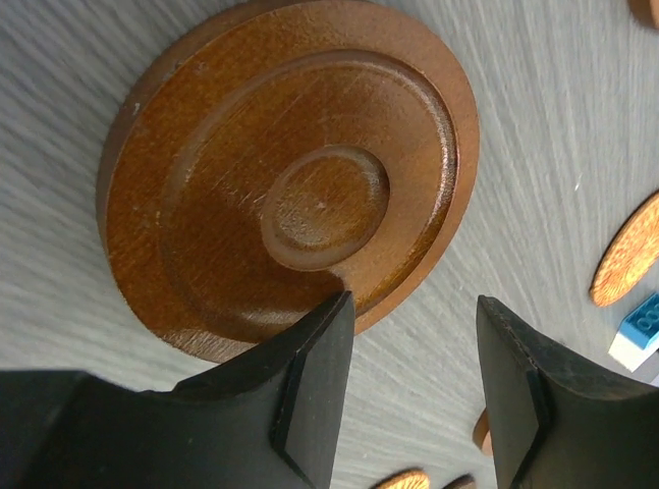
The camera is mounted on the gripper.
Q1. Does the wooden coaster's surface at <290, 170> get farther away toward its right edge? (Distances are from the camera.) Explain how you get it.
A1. Normal (right, down, forward): [0.46, 0.55, -0.70]
Result: yes

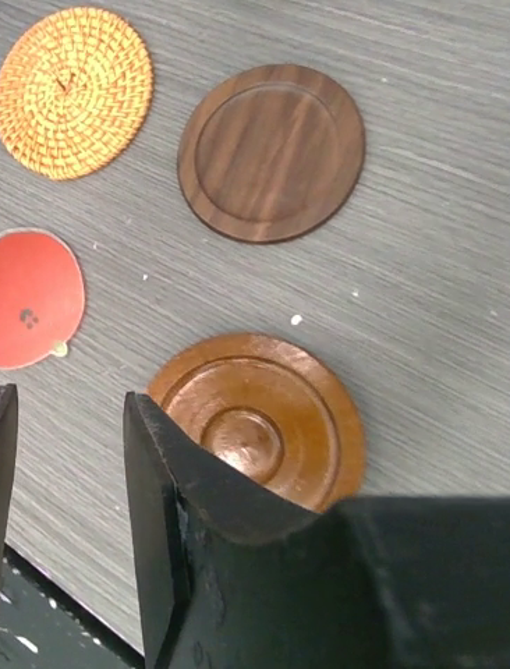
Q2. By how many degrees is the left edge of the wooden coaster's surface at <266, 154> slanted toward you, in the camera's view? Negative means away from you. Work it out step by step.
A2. Normal (right, down, forward): [-0.12, -0.05, -0.99]
Result: -7

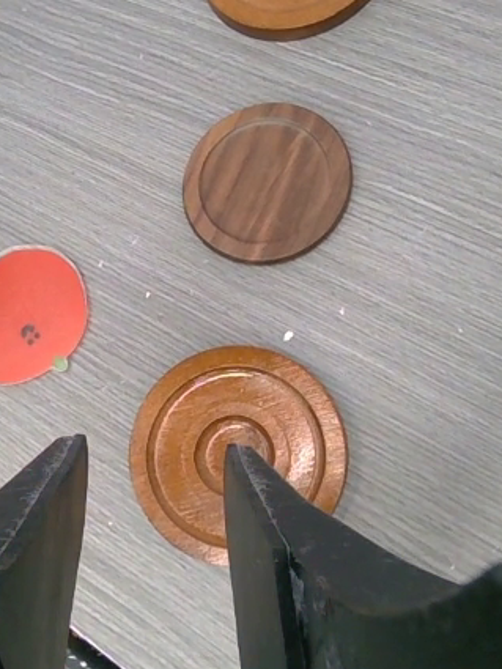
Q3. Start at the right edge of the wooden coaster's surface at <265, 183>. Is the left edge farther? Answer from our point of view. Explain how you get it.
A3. Normal (right, down, forward): [-0.16, -0.21, -0.96]
Result: yes

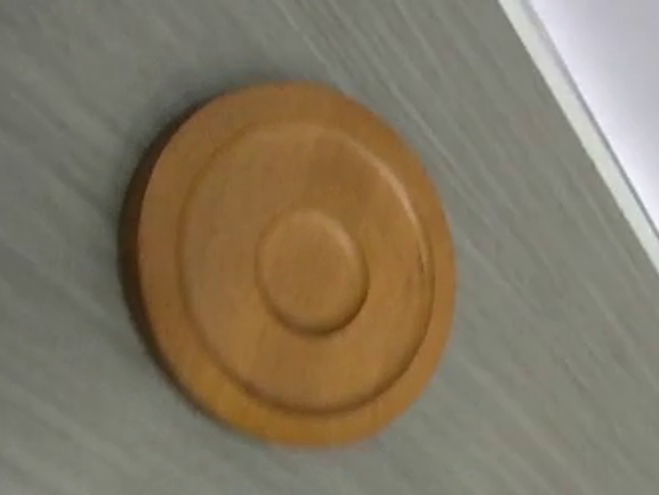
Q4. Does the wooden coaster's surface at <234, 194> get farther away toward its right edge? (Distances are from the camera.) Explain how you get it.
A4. Normal (right, down, forward): [0.56, -0.05, -0.83]
Result: yes

